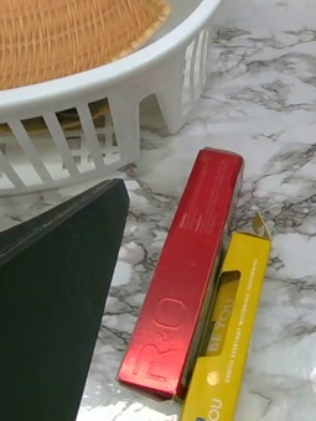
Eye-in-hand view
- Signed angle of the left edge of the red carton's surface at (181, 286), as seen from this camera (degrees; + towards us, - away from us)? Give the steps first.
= Normal (right, down, forward): [-0.09, -0.41, -0.91]
Result: -3
